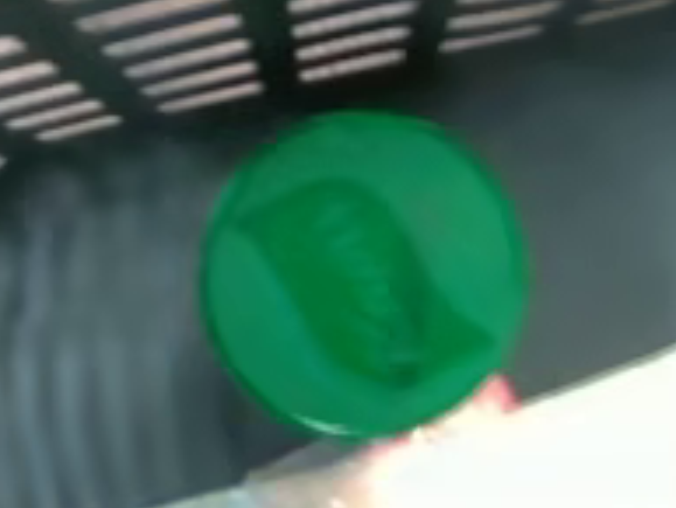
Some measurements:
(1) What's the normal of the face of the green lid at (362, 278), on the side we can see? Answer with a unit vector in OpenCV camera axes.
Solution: [-0.01, 0.05, -1.00]
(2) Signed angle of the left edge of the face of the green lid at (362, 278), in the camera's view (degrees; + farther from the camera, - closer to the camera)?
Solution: -1
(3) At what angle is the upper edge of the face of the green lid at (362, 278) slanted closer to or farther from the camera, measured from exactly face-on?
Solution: closer by 4°
